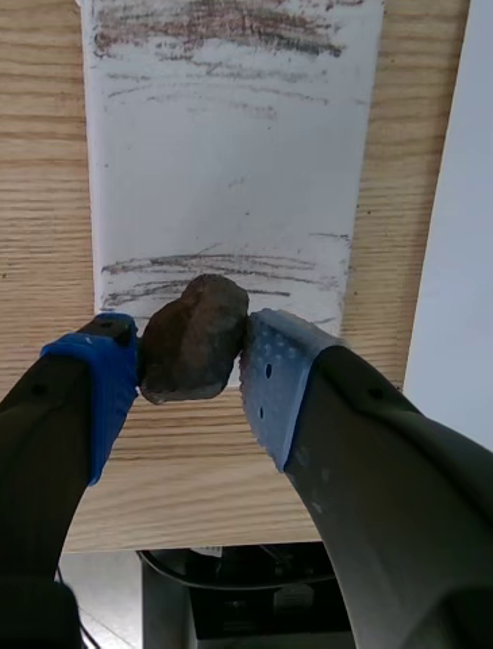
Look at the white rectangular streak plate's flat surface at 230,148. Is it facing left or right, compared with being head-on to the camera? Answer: Right
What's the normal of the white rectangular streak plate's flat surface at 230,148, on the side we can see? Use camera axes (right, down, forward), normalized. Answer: [0.23, 0.38, -0.90]
